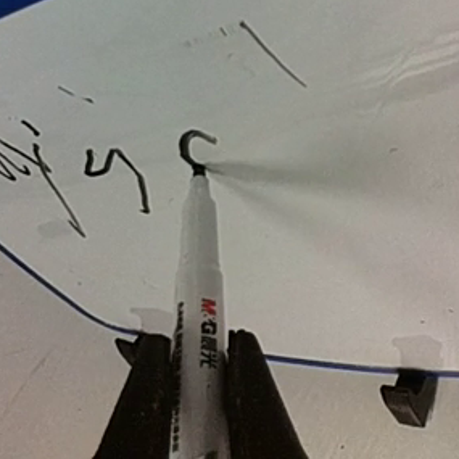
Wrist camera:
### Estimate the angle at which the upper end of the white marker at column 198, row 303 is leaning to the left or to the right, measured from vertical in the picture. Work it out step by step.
Ends: upper column 198, row 148; lower column 199, row 458
Result: 0°

